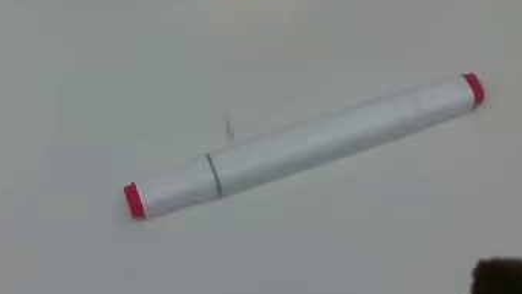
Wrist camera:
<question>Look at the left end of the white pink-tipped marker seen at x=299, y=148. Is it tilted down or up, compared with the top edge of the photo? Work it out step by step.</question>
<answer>Ends: left x=127, y=206; right x=482, y=86
Result: down</answer>
